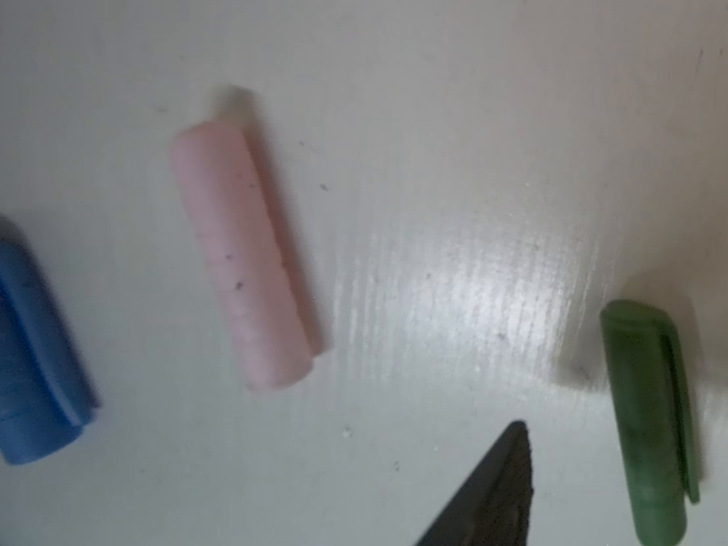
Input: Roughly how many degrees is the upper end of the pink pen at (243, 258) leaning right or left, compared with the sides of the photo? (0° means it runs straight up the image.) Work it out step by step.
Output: Ends: upper (200, 121); lower (283, 387)
Result: left by 17 degrees
